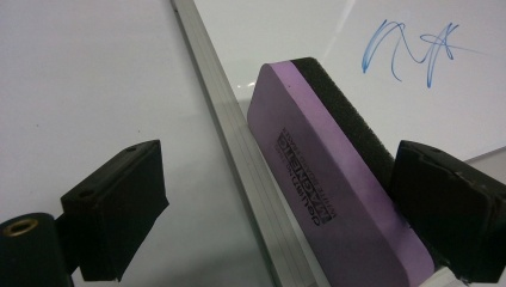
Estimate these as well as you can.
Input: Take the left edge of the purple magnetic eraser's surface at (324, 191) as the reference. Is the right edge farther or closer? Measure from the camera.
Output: closer
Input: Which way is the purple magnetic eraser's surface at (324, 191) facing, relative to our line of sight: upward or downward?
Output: down
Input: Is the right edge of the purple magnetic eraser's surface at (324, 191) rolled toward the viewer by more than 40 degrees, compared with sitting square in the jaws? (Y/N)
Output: Y
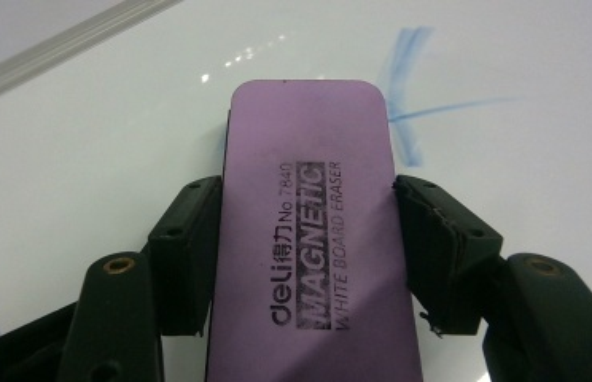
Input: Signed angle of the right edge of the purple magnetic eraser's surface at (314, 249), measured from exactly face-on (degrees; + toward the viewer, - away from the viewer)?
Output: -6
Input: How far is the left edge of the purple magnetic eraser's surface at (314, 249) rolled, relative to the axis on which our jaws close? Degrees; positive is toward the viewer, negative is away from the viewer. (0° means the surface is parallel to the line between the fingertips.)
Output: -1
